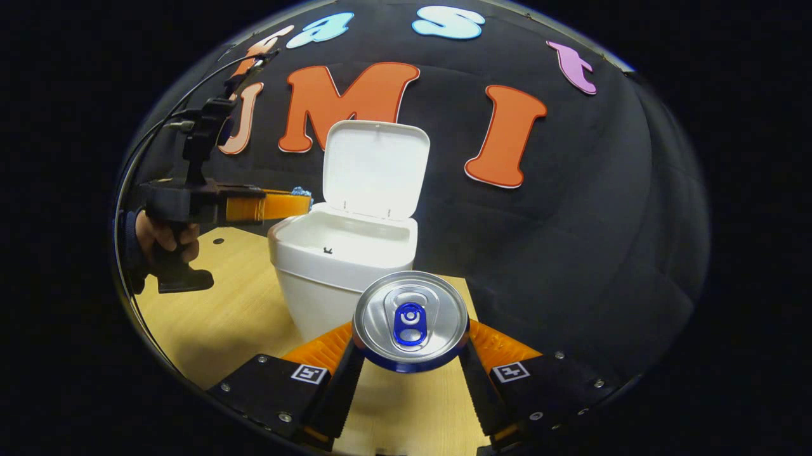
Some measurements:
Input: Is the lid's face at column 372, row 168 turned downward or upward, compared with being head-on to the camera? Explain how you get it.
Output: Normal (right, down, forward): x=-0.11, y=0.46, z=-0.88
Result: Down
